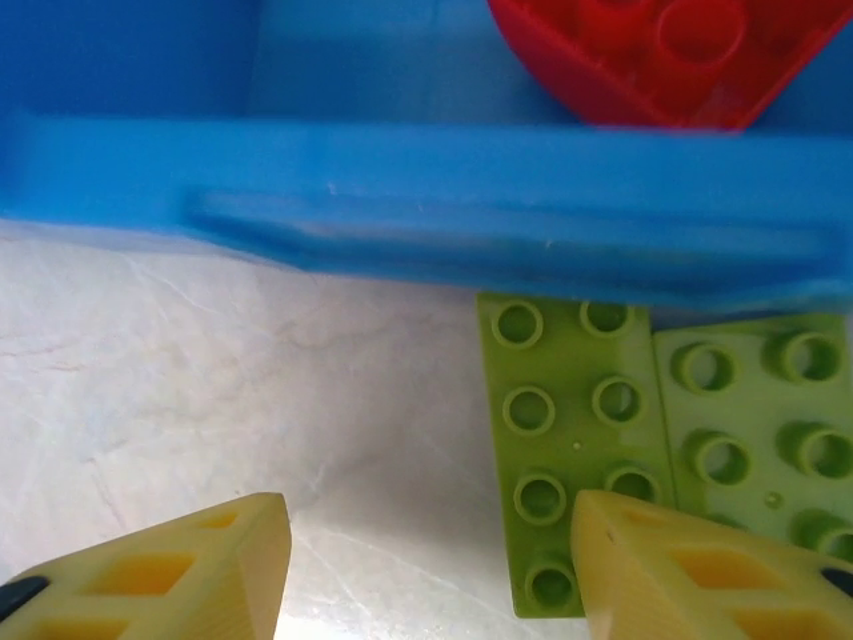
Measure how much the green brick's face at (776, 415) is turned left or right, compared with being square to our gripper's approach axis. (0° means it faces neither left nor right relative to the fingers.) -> left by 15 degrees
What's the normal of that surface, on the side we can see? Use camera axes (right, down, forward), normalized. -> (-0.22, -0.06, -0.97)
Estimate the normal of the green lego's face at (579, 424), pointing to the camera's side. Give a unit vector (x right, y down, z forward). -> (-0.13, -0.04, -0.99)
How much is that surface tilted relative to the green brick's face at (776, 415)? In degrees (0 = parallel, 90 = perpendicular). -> 6 degrees
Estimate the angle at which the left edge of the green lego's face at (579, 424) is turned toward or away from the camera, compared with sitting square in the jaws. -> away by 7 degrees
